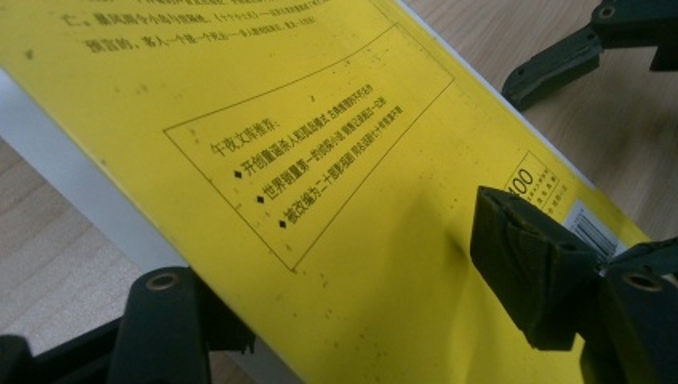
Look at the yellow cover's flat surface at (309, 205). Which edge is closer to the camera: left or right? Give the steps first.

Normal (right, down, forward): x=0.46, y=-0.43, z=-0.78
Result: Left

